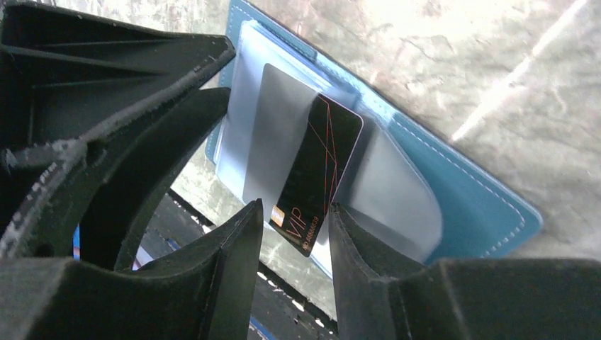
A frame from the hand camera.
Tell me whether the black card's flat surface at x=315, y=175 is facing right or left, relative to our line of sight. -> Left
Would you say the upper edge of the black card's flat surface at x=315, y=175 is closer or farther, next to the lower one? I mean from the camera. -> Closer
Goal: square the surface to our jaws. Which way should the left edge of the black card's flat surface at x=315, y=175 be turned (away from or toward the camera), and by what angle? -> Turn it 34° toward the camera
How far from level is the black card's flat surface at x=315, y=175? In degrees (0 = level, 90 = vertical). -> 5°
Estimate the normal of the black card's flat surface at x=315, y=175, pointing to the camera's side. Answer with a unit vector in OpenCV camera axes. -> [-0.58, 0.31, -0.75]
